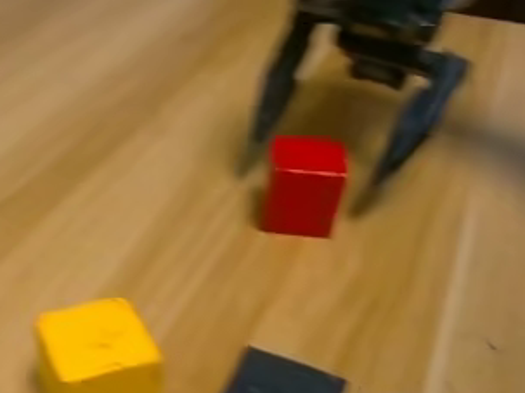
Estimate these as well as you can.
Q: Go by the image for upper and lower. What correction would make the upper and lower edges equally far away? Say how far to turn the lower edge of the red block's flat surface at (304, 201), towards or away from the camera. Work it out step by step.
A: Normal (right, down, forward): x=0.02, y=0.53, z=-0.85
Result: Turn it 33° towards the camera
